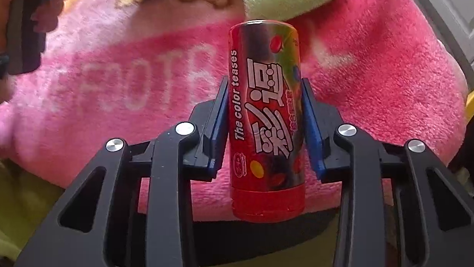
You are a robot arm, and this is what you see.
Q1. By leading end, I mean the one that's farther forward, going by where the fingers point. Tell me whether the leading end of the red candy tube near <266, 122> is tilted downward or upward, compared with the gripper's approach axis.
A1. Up.

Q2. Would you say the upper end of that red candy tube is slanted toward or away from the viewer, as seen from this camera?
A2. Toward.

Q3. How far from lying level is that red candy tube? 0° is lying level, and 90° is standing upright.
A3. 21 degrees.

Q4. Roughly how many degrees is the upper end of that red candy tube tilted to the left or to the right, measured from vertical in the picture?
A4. 2 degrees left.

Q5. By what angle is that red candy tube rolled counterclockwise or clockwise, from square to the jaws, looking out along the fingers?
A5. 3 degrees CCW.

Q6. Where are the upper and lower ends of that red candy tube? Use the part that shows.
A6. <262, 20> and <270, 222>

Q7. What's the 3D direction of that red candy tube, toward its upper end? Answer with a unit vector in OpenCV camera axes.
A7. (-0.03, -0.99, -0.16)

